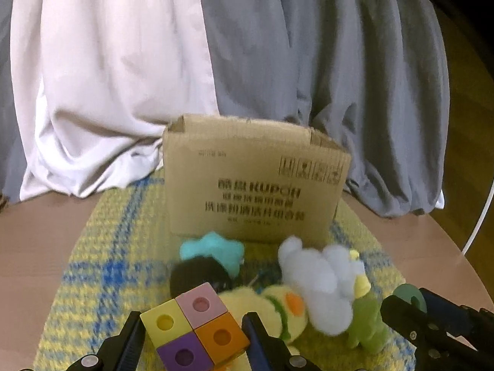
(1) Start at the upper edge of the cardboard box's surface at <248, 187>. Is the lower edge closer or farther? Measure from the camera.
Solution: Farther
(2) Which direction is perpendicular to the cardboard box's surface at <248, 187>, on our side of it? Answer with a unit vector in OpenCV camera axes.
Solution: [0.05, 0.45, -0.89]
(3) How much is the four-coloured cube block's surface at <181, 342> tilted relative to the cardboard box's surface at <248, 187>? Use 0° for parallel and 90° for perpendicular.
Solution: 80°
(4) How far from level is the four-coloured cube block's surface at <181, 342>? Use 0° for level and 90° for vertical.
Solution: 12°
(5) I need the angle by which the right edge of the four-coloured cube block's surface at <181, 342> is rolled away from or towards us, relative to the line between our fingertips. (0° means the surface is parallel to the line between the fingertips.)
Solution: Towards us by 2°
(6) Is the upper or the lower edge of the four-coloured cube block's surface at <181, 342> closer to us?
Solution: The lower edge
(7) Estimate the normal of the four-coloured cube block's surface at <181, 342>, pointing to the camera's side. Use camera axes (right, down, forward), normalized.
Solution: [0.14, -0.79, -0.59]
